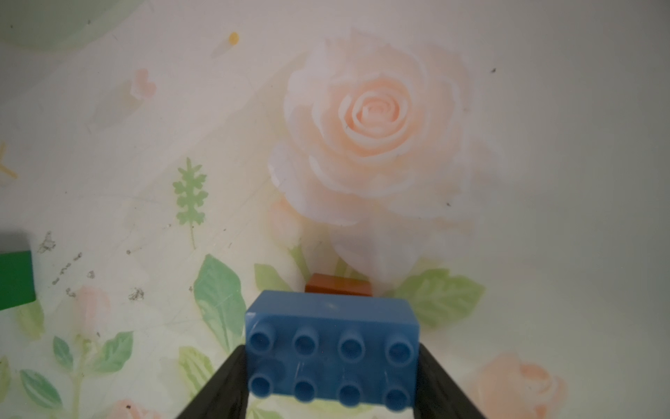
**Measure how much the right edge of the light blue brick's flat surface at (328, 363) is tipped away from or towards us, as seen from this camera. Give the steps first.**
Normal (right, down, forward): (-0.04, -0.03, -1.00)
Result: 4° towards us

